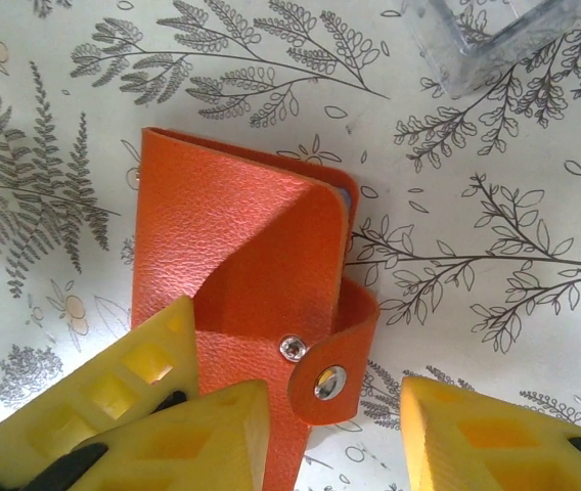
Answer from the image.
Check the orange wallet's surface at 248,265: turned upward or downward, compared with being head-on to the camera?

Downward

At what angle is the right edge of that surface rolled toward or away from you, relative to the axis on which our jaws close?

24 degrees toward me

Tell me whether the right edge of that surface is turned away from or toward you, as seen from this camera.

Toward me

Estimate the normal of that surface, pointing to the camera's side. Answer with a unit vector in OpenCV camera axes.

(-0.49, 0.23, -0.84)

